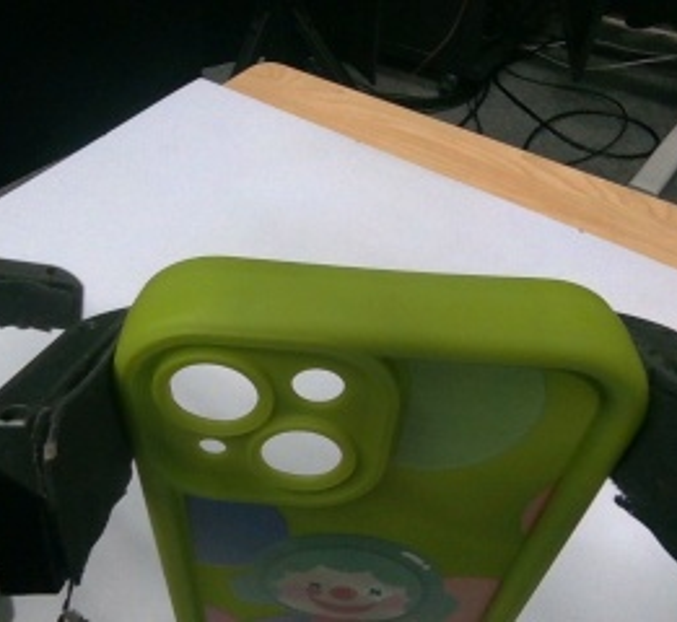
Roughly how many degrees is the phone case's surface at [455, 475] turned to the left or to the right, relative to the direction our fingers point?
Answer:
Left by 3°
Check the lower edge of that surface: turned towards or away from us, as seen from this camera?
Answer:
Away
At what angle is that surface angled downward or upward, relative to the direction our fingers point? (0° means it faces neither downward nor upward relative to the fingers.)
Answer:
Down by 18°
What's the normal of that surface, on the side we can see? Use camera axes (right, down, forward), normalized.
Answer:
[0.00, 0.58, -0.81]
